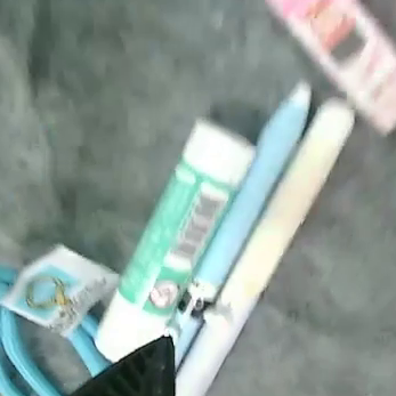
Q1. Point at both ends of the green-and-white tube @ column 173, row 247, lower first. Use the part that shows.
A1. column 115, row 363 and column 230, row 130

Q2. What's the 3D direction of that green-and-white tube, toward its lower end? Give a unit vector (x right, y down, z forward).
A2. (-0.45, 0.89, 0.10)

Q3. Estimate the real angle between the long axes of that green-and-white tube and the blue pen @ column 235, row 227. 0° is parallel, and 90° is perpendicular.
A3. 3 degrees

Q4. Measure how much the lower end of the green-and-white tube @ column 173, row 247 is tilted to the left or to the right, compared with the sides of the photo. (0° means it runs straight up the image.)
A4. left by 26 degrees

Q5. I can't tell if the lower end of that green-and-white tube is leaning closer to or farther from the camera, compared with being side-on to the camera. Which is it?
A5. farther

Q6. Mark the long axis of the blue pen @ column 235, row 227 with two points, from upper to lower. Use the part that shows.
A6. column 308, row 85 and column 167, row 360

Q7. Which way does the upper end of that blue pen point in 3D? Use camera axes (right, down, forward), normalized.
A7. (0.44, -0.89, -0.15)

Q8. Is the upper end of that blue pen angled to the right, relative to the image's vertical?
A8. yes

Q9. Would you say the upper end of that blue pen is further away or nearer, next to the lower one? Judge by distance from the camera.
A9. nearer

